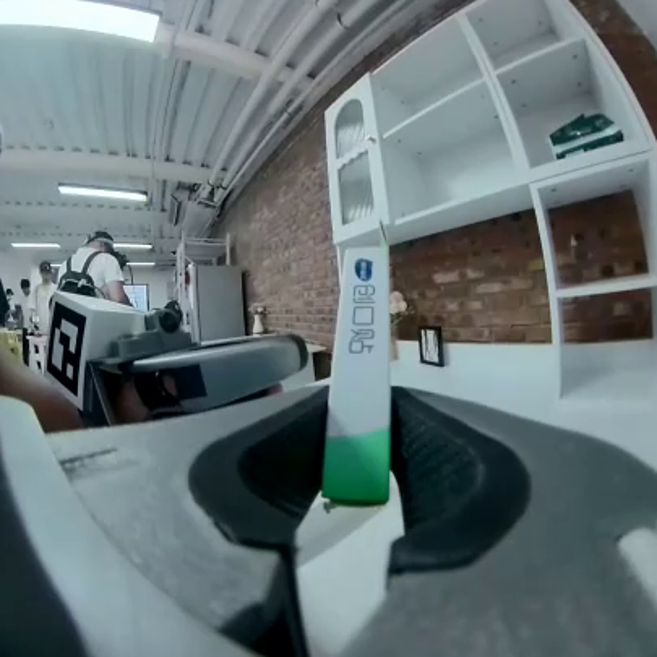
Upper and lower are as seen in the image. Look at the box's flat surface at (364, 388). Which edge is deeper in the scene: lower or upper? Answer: Upper
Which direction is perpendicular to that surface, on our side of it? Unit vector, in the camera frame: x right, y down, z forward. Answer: (-0.19, -0.44, -0.88)
